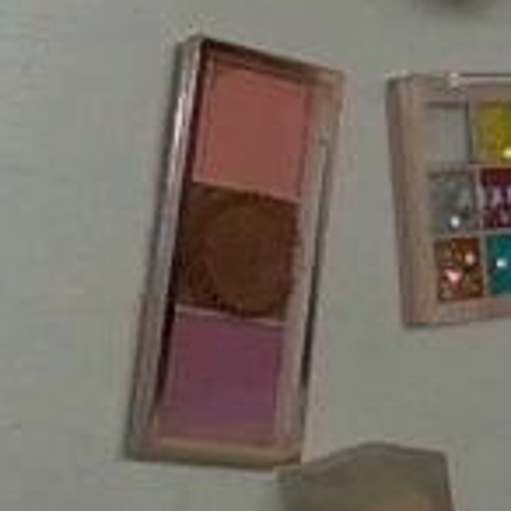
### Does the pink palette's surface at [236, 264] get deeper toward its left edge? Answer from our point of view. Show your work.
Normal (right, down, forward): [0.53, -0.01, -0.85]
Result: No.

